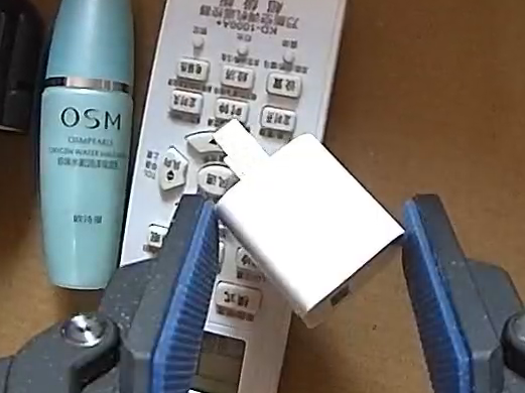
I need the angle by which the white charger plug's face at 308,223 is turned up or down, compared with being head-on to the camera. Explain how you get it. Normal (right, down, forward): x=-0.21, y=-0.28, z=-0.94
Result: 14 deg up
